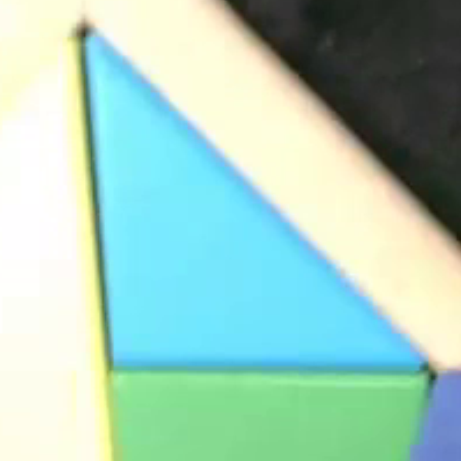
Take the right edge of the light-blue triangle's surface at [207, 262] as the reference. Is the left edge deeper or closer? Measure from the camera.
deeper
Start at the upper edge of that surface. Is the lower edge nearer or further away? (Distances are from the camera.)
further away
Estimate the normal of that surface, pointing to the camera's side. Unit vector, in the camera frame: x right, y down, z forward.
(-0.17, 0.13, -0.98)
